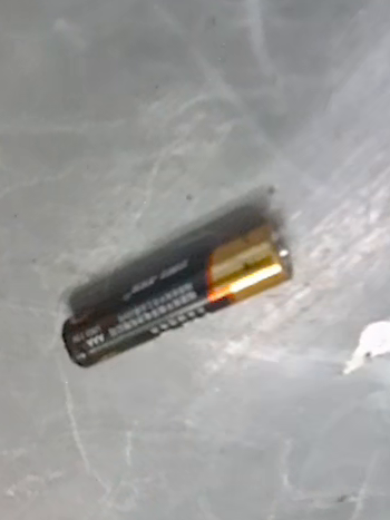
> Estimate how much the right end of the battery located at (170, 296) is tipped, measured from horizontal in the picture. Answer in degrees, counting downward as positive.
-26
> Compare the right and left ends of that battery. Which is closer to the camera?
The right end
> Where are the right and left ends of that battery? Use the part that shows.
(283, 241) and (66, 348)
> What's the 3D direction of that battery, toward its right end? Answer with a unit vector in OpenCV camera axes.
(0.87, -0.42, -0.26)
